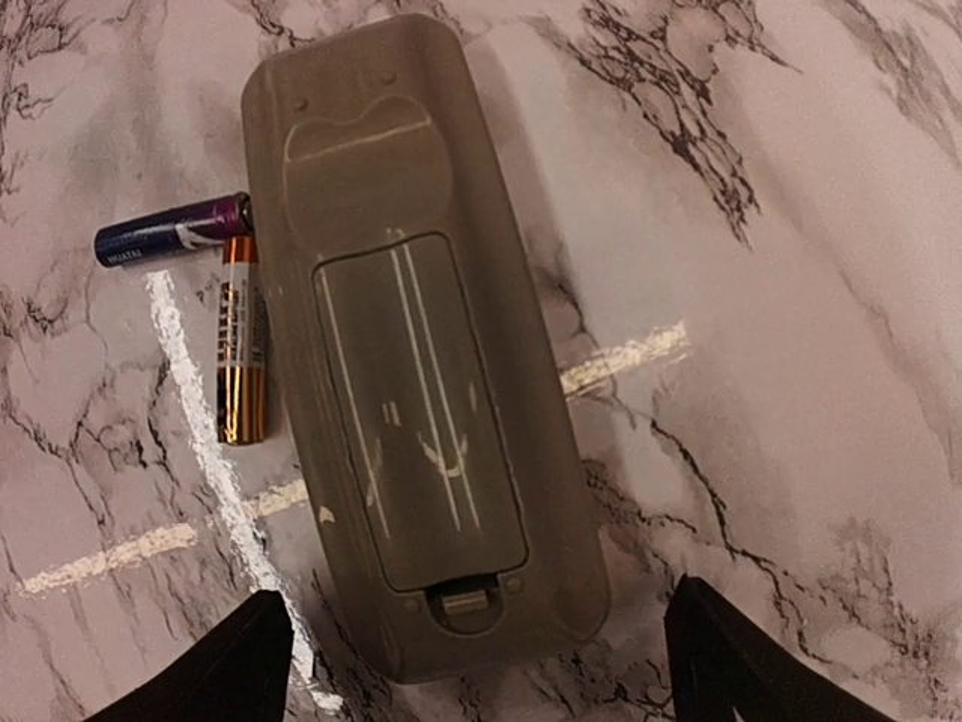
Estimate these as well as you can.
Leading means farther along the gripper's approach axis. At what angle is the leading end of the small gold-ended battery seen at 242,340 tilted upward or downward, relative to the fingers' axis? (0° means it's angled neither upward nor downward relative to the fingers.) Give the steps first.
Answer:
Ends: upper 246,236; lower 244,444
Axis, lower to upper (right, down, forward): x=-0.02, y=-1.00, z=0.04
Fingers: x=-0.02, y=-0.45, z=0.89
Result: 61 deg upward
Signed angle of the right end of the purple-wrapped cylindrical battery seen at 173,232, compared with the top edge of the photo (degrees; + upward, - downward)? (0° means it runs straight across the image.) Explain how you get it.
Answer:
Ends: right 251,214; left 95,252
Result: 13
